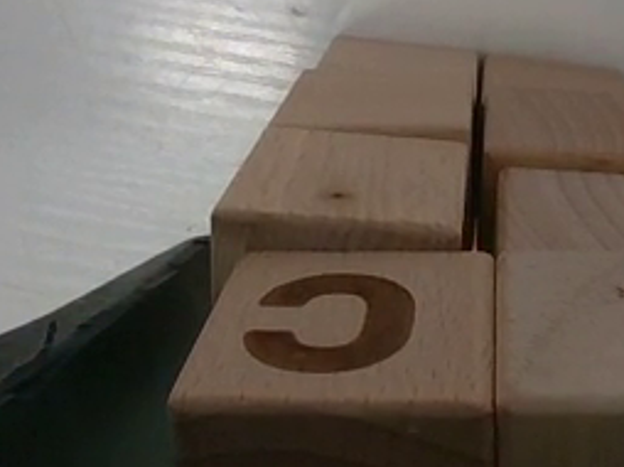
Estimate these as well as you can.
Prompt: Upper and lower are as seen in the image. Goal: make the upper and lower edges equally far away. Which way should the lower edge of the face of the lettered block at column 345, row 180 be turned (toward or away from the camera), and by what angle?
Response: Turn it away from the camera by 66°.

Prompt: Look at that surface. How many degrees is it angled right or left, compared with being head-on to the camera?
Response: 0°.

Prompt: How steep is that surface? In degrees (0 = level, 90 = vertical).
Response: 89°.

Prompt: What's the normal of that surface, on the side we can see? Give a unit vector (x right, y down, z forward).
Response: (-0.02, -0.89, -0.46)

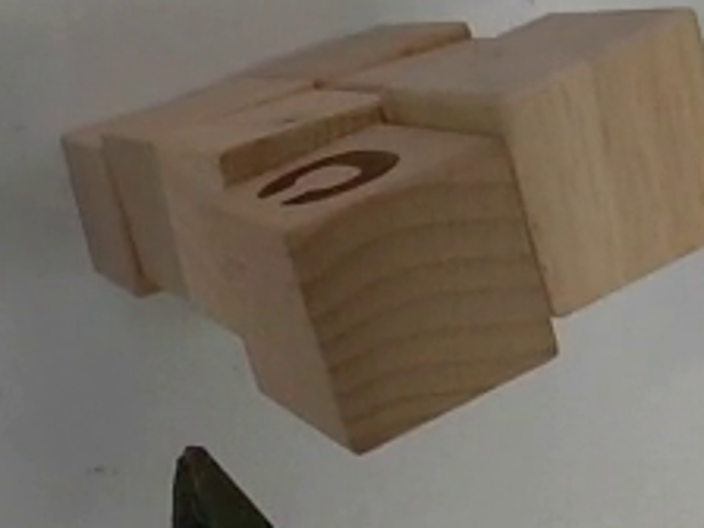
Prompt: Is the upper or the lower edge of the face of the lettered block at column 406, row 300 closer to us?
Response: Upper.

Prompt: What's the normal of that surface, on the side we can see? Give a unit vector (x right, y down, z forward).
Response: (0.43, 0.16, -0.89)

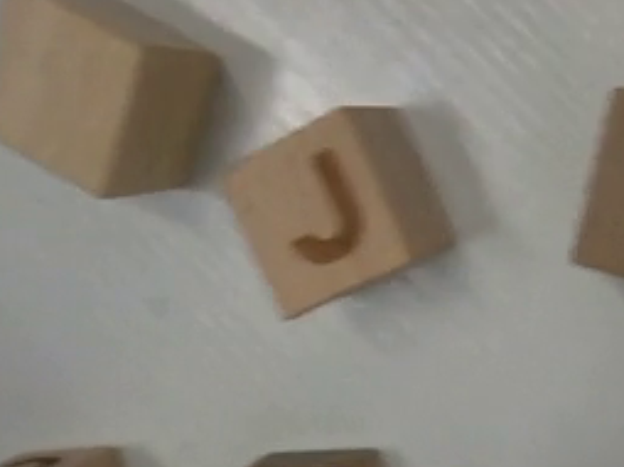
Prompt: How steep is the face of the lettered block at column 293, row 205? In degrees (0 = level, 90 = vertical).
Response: 0°.

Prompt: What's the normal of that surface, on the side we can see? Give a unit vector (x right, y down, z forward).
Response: (-0.39, 0.11, -0.91)

